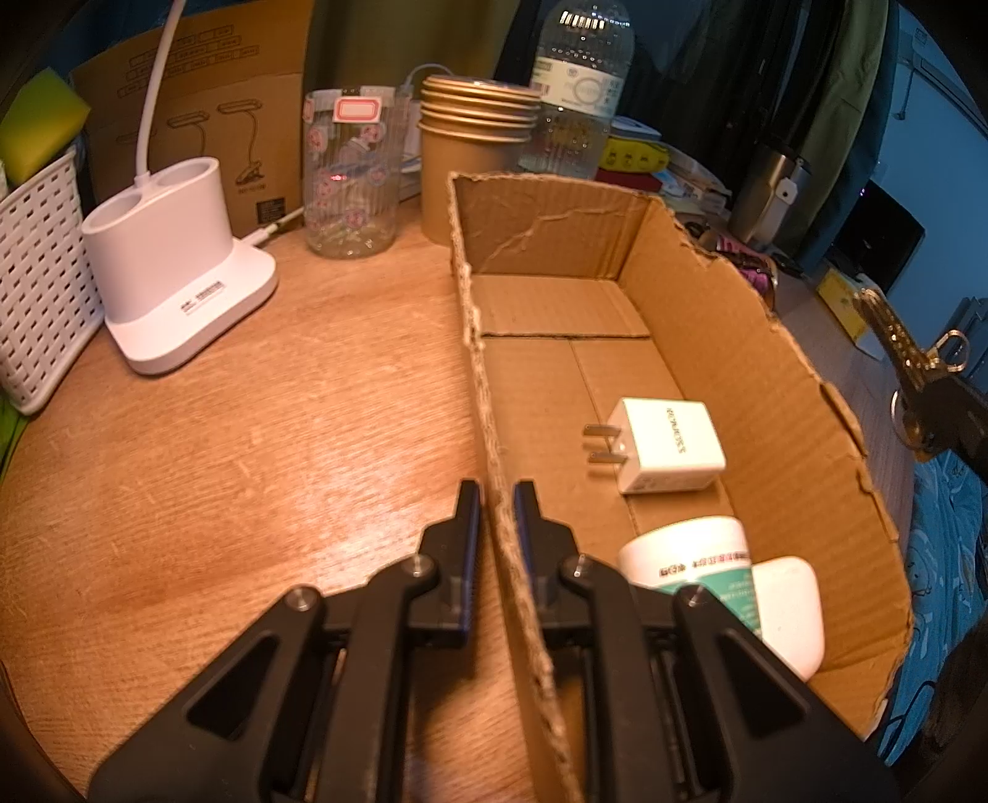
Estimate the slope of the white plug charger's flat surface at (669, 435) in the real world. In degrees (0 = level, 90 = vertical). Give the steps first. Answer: Normal (right, down, forward): x=0.09, y=-0.60, z=-0.80
Up: x=0.21, y=-0.61, z=-0.77
Result: 7°
